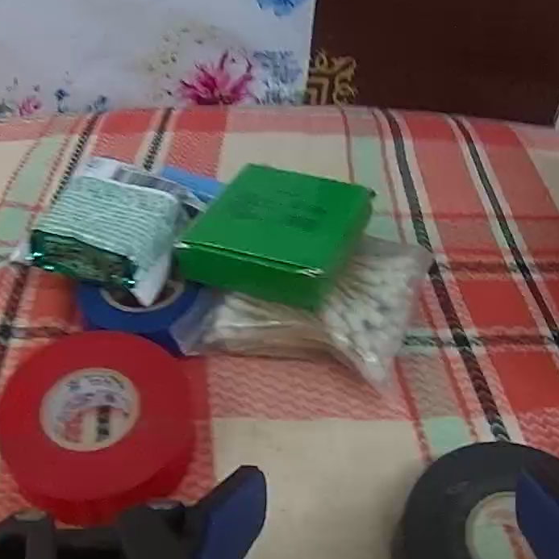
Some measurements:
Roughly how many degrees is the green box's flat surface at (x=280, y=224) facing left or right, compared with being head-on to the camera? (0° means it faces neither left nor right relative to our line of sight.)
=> 4° left.
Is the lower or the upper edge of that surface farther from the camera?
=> Upper.
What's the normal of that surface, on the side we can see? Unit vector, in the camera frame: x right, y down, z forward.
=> [-0.05, -0.75, -0.66]
